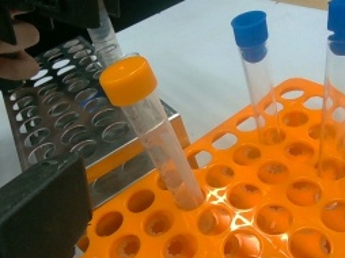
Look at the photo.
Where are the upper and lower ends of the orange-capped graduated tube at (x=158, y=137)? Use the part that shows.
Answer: (x=119, y=60) and (x=193, y=208)
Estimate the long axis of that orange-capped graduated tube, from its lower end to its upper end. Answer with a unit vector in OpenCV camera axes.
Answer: (-0.32, -0.74, -0.59)
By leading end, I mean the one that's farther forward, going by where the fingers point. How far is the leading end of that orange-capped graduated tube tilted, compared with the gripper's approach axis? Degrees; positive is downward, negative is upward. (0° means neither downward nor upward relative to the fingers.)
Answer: 61
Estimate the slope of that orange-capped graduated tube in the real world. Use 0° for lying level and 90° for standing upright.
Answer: 88 degrees
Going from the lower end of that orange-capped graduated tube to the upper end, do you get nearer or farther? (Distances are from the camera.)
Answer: Nearer
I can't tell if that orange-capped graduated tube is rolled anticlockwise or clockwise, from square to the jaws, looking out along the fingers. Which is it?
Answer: Anticlockwise
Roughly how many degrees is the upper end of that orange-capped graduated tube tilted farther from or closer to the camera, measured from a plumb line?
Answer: 0 degrees
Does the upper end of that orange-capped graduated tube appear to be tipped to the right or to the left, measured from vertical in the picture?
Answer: Left
